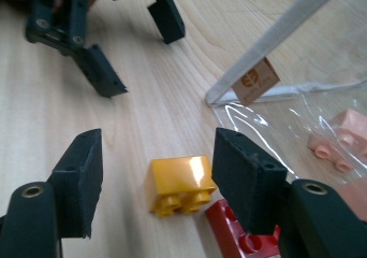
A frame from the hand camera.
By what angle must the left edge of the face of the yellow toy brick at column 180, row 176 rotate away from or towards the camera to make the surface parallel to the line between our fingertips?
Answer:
Turn it away from the camera by 3°.
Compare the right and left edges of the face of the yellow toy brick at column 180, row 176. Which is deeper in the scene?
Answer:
Right.
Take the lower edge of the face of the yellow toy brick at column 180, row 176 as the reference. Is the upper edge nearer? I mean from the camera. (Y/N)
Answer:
N
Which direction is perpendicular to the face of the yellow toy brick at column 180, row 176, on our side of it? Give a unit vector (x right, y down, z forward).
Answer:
(0.21, -0.59, -0.78)
